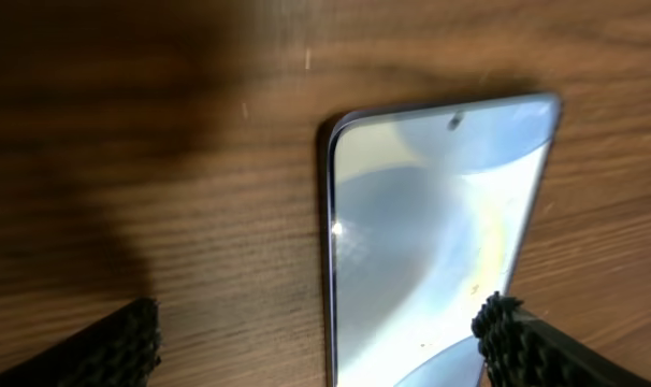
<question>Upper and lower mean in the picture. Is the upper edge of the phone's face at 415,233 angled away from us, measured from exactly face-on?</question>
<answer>No.</answer>
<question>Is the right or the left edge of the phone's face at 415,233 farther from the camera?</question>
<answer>The right edge.</answer>
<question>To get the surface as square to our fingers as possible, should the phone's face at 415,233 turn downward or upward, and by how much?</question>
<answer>Turn it upward by 1°.</answer>
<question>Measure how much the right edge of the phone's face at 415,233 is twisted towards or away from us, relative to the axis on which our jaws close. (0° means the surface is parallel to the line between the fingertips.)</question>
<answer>Away from us by 17°.</answer>
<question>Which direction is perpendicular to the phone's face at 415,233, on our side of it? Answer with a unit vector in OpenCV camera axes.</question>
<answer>[0.33, 0.43, -0.84]</answer>
